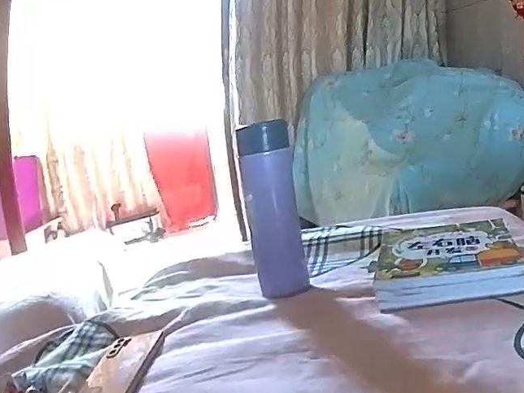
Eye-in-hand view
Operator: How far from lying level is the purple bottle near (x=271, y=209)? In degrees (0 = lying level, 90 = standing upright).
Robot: 87°
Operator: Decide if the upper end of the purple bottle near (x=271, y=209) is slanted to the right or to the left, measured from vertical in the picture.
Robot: left
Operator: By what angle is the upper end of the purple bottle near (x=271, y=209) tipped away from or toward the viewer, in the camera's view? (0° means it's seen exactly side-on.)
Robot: 8° toward
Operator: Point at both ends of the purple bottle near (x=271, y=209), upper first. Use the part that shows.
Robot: (x=260, y=121) and (x=288, y=296)
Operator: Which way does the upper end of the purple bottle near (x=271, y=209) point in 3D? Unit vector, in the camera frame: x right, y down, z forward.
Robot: (-0.17, -0.98, -0.11)
